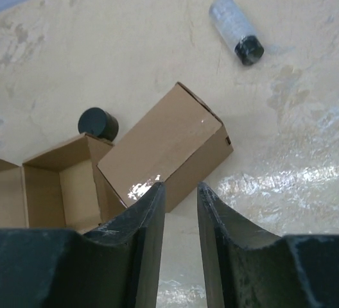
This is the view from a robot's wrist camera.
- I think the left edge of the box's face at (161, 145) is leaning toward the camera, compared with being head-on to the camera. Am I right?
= no
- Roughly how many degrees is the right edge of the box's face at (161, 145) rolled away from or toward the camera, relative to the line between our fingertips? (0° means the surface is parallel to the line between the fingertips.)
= 17° toward the camera
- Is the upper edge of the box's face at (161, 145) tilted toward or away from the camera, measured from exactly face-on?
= away from the camera
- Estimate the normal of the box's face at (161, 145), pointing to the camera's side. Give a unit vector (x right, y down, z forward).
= (-0.34, -0.22, -0.92)
